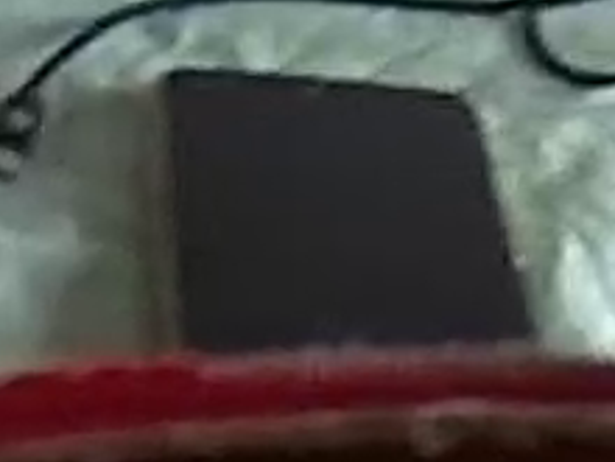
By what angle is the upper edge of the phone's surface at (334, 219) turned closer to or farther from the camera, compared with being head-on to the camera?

56° farther

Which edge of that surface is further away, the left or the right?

right

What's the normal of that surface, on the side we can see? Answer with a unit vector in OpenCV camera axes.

(0.19, -0.81, -0.55)

